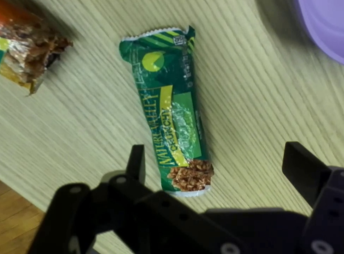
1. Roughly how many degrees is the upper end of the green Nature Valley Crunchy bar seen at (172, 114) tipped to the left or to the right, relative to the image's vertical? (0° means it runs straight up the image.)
Left by 12°
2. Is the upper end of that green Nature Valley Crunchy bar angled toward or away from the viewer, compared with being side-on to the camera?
Toward
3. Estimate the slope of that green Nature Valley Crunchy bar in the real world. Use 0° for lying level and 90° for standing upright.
5°
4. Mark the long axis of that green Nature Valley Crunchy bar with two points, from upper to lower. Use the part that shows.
(155, 30) and (189, 196)
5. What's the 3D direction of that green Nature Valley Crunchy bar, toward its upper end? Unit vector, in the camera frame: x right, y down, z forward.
(-0.19, -0.90, -0.38)
